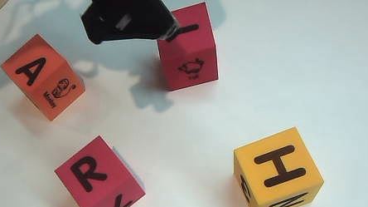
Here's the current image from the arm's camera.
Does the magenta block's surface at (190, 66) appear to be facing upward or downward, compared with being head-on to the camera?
downward
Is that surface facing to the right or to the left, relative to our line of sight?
to the right
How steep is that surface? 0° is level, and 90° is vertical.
90 deg
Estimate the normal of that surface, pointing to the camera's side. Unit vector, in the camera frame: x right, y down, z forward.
[0.16, 0.83, -0.54]
